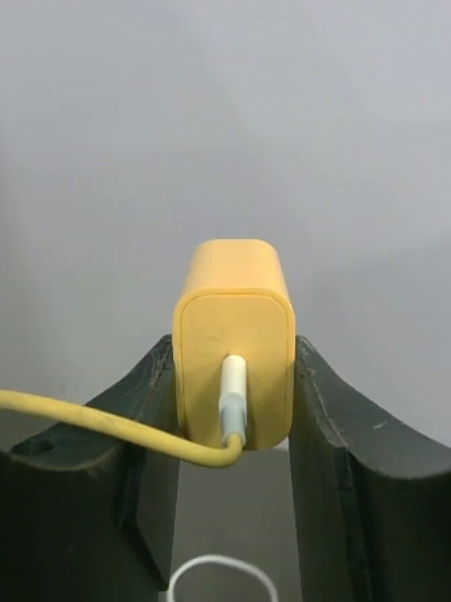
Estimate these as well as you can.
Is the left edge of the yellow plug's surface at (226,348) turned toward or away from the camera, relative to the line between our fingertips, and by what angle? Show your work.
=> Normal (right, down, forward): x=-0.03, y=0.22, z=-0.98
Line between the fingertips: x=1.00, y=0.00, z=-0.03
Result: 0 deg
